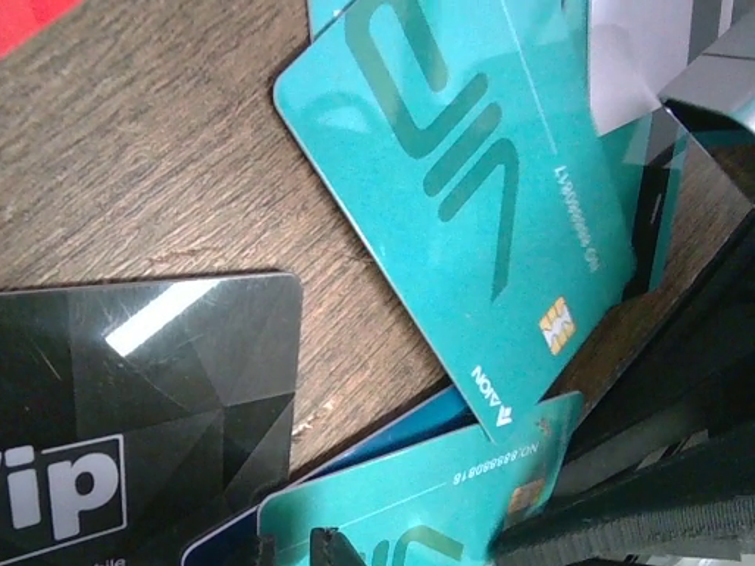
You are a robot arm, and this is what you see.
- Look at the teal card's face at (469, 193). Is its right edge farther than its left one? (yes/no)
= Yes
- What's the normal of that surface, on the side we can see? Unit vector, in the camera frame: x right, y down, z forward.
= [0.65, 0.17, -0.74]
